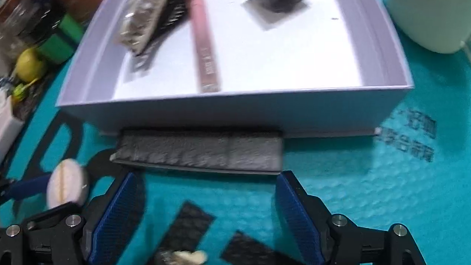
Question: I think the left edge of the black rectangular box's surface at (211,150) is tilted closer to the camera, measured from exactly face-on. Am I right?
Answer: no

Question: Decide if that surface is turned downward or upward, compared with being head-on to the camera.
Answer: upward

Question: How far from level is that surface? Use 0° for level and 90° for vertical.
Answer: 0 deg

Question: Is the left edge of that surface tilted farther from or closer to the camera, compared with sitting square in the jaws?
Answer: farther from the camera

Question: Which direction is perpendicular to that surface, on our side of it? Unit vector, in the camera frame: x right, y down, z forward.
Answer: [-0.21, -0.30, -0.93]

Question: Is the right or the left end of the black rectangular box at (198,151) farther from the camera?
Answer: the left end

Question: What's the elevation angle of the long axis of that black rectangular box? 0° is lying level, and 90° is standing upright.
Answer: 0 deg

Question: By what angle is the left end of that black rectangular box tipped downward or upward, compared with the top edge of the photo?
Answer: upward by 2 deg

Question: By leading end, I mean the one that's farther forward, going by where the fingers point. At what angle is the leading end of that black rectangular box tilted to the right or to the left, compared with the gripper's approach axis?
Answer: to the left by 71 deg

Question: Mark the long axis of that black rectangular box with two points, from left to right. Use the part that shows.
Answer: (113,146) and (283,153)

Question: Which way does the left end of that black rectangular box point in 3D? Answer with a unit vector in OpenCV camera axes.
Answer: [-0.98, 0.00, 0.22]

